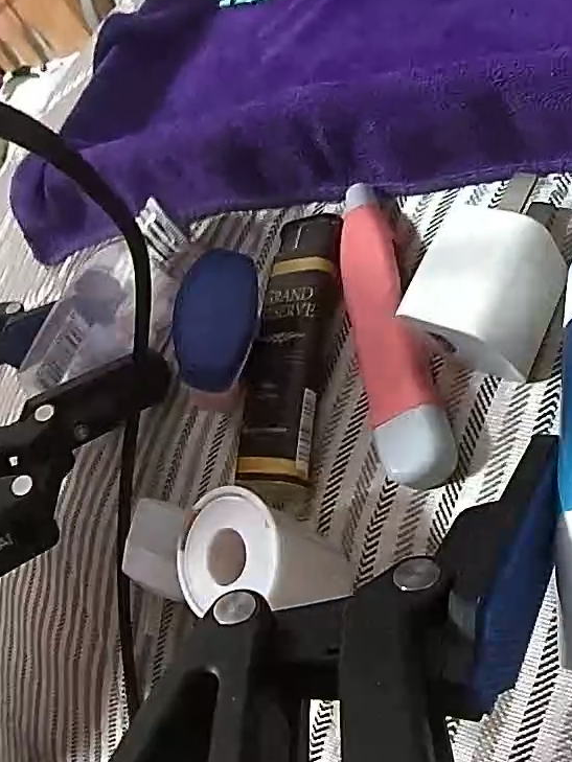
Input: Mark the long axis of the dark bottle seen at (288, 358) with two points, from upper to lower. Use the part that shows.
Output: (322, 210) and (268, 509)
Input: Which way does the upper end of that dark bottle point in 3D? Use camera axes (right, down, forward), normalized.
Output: [0.19, -0.93, 0.31]
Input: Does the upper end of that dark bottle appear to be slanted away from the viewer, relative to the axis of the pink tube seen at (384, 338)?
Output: No
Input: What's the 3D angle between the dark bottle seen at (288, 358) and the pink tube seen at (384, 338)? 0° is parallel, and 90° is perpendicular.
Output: 23°
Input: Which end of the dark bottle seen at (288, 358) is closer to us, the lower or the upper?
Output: The lower end
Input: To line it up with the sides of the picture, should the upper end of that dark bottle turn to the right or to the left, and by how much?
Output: Turn it to the left by 10°
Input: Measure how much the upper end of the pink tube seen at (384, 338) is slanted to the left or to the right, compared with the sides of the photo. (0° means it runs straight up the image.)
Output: To the left by 14°
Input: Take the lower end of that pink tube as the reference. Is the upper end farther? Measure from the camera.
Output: Yes
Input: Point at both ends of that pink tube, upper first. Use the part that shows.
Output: (353, 186) and (429, 486)
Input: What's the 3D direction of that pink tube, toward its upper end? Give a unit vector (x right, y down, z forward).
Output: [-0.13, -0.83, 0.54]
